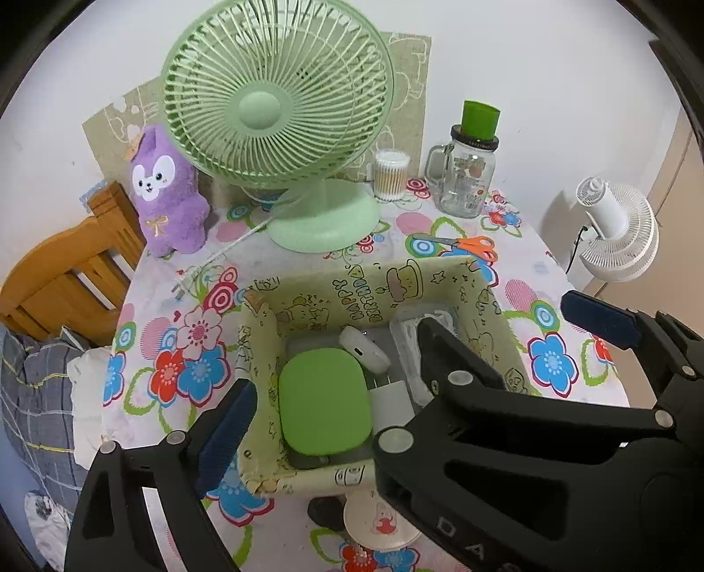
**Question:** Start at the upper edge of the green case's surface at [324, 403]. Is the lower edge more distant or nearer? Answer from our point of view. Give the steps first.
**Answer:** Normal (right, down, forward): [-0.06, -0.62, -0.78]
Result: Nearer.

